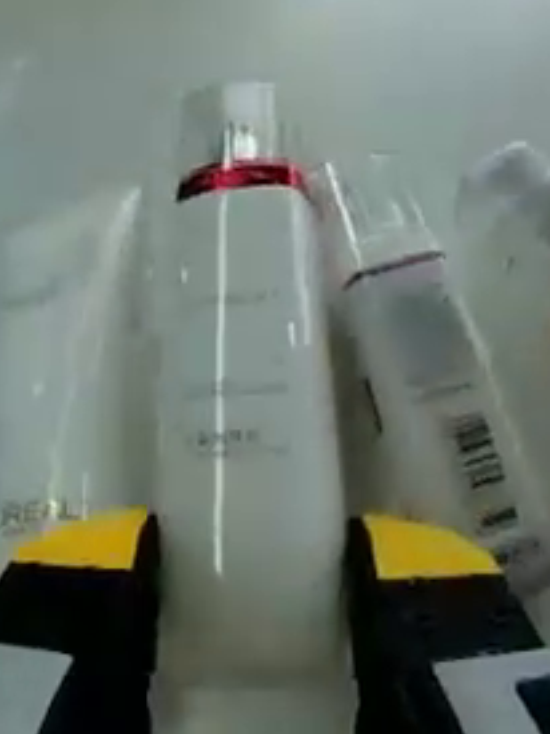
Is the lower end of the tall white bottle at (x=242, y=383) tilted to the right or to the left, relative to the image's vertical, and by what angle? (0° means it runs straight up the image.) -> 1 deg to the right.
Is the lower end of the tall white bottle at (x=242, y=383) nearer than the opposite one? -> Yes.
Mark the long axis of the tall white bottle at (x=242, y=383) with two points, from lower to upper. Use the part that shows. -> (x=248, y=679) and (x=239, y=83)
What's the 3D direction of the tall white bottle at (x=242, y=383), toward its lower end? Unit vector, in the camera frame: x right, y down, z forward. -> [0.04, 0.93, -0.36]
